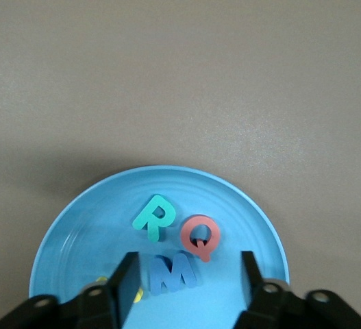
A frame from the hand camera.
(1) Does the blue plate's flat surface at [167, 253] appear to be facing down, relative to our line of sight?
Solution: Yes.
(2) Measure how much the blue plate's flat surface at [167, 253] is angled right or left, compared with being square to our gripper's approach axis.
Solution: Right by 5 degrees.
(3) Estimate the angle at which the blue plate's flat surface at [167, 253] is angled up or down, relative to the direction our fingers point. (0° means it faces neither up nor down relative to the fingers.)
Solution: Up by 2 degrees.
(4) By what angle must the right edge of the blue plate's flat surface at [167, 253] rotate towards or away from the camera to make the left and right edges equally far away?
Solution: Turn it away from the camera by 3 degrees.
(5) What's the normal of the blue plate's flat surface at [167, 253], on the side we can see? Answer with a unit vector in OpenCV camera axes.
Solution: x=-0.01, y=0.07, z=-1.00
